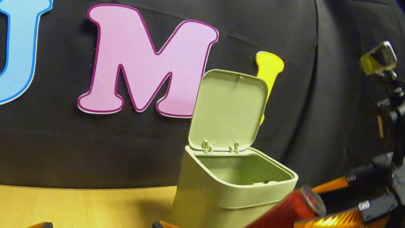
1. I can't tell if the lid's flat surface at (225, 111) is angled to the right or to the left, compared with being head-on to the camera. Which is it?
Right.
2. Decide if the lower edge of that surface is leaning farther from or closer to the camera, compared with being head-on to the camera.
Farther.
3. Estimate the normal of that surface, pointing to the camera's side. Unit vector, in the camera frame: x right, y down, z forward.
(0.47, 0.23, -0.85)
